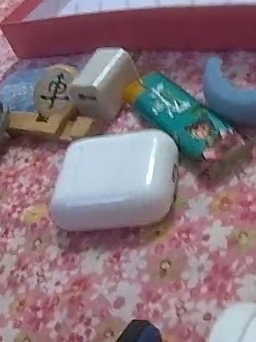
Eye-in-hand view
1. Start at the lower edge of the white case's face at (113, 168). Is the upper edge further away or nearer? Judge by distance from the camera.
further away
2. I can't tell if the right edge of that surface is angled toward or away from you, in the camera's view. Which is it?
toward
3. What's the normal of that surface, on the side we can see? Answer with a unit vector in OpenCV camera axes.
[-0.38, -0.60, -0.71]
